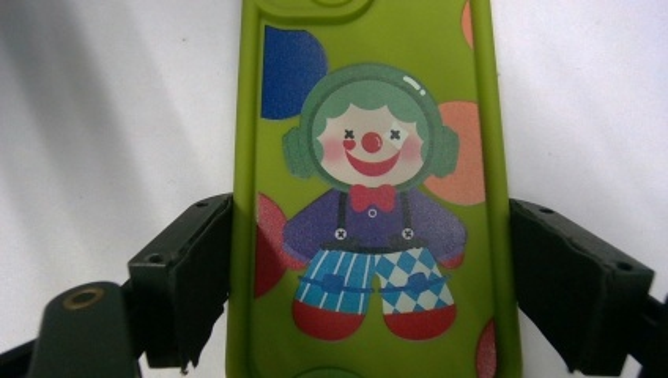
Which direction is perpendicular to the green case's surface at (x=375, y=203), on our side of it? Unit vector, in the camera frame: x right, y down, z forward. x=-0.01, y=-0.19, z=-0.98
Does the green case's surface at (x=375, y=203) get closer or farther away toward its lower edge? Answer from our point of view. Closer
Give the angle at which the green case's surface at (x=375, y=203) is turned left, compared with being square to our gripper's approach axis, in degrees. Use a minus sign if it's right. 1
